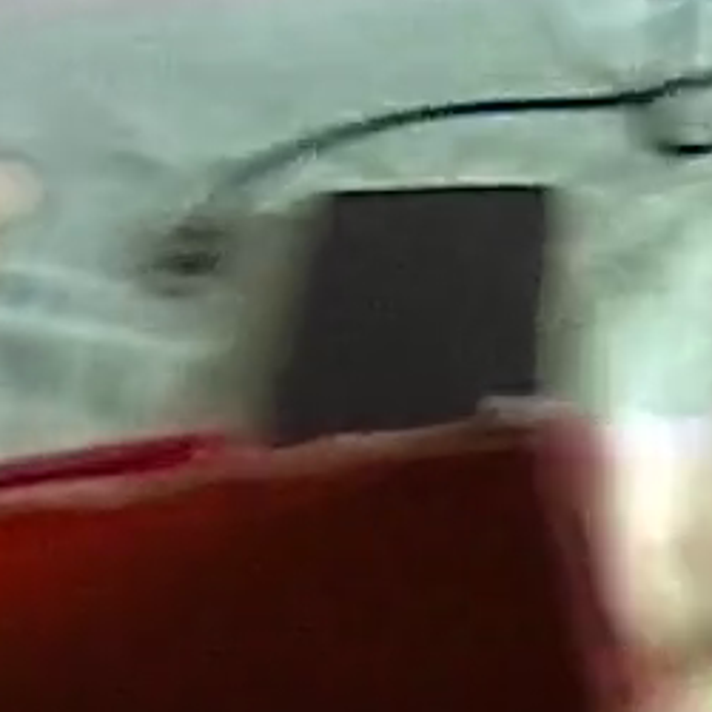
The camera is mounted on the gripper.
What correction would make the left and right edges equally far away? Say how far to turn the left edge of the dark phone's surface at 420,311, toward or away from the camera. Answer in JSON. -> {"turn": "toward", "degrees": 7}
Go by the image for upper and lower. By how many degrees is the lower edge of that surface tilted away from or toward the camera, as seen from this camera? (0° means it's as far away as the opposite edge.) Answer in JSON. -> {"direction": "toward", "degrees": 55}
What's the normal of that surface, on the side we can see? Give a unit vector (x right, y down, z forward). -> x=-0.09, y=-0.81, z=-0.58
